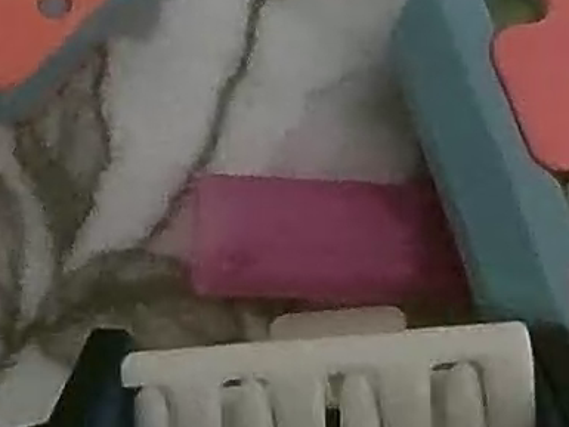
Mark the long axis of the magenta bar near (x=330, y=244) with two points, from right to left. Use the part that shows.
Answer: (x=473, y=252) and (x=188, y=233)
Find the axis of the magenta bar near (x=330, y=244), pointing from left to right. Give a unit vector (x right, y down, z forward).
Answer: [0.99, 0.07, 0.15]
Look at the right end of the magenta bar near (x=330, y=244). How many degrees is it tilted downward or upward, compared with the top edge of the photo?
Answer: 4 degrees down
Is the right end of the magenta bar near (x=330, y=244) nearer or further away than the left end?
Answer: further away
